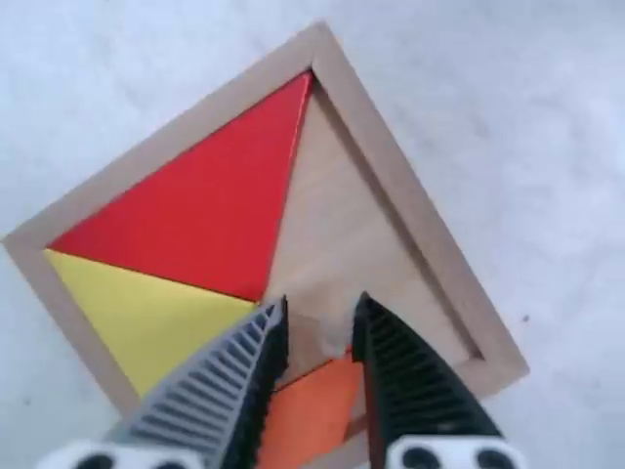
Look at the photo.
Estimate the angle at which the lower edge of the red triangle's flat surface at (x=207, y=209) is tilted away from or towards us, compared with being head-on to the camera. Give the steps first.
Normal (right, down, forward): [-0.07, 0.13, -0.99]
Result: 5° away from us.
